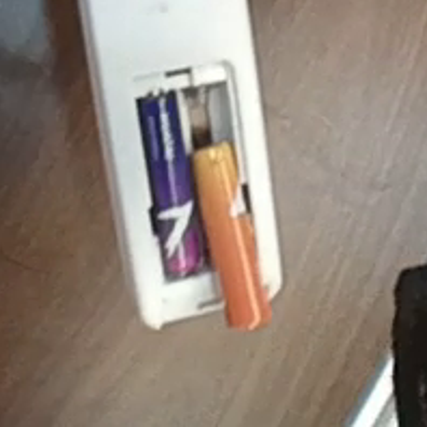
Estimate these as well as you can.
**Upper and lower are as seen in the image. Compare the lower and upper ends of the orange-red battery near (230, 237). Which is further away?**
Lower.

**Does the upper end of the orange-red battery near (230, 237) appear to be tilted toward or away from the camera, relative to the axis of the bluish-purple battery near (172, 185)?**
Away.

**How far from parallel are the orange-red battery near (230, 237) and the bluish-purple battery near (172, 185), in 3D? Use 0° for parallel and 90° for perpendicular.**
12 deg.

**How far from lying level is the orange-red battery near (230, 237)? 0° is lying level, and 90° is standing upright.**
0 deg.

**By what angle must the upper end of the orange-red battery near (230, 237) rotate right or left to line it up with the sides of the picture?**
Turn it right by 14 deg.

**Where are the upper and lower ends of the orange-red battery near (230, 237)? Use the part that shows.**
(208, 145) and (252, 329)

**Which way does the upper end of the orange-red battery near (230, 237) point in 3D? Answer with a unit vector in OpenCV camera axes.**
x=-0.23, y=-0.95, z=-0.20

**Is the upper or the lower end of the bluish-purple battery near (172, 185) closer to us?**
Upper.

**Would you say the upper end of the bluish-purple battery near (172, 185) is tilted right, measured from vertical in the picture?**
No.

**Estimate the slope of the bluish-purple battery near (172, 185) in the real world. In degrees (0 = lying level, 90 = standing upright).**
12 deg.

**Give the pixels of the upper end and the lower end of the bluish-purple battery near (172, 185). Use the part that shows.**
(158, 94) and (185, 276)

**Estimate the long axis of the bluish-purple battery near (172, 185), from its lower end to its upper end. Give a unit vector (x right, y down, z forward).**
x=-0.13, y=-0.92, z=-0.38

